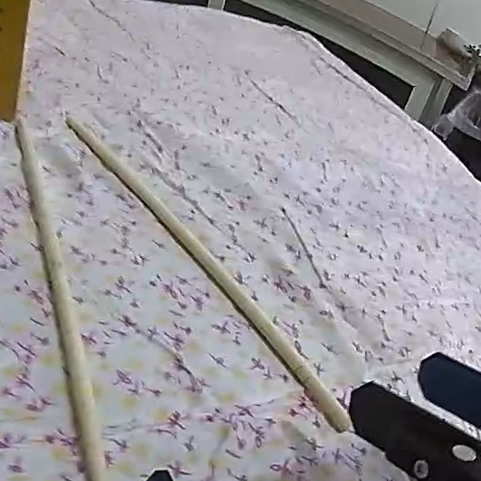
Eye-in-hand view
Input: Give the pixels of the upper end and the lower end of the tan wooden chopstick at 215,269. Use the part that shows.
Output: 66,118 and 348,432
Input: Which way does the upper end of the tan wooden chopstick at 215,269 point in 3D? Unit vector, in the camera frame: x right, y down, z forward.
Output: x=-0.62, y=-0.62, z=0.47
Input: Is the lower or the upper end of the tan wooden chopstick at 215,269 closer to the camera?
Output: the lower end
